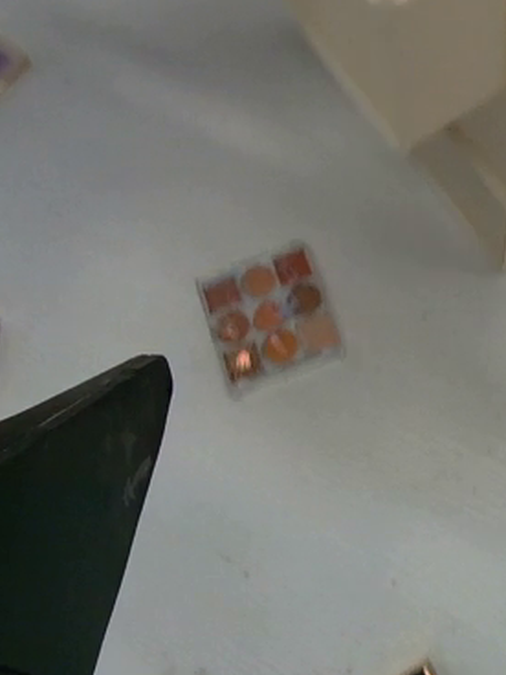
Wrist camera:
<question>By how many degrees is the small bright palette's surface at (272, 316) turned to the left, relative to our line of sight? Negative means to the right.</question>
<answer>17</answer>
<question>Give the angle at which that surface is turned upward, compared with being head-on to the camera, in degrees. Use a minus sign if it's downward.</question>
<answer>20</answer>
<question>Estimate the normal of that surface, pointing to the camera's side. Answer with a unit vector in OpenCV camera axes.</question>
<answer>[-0.30, -0.30, -0.91]</answer>
